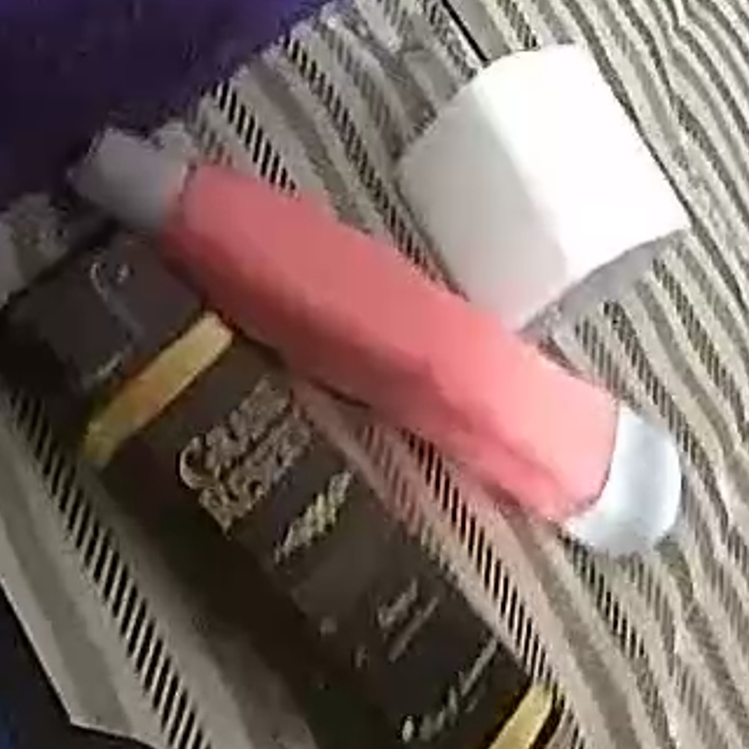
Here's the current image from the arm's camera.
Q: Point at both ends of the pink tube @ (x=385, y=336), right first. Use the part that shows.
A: (x=670, y=531) and (x=89, y=150)
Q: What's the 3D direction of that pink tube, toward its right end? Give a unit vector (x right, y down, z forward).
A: [0.81, 0.50, 0.32]
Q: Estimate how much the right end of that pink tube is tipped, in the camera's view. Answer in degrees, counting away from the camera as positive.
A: 19
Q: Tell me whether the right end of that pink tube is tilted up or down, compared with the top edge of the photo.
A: down
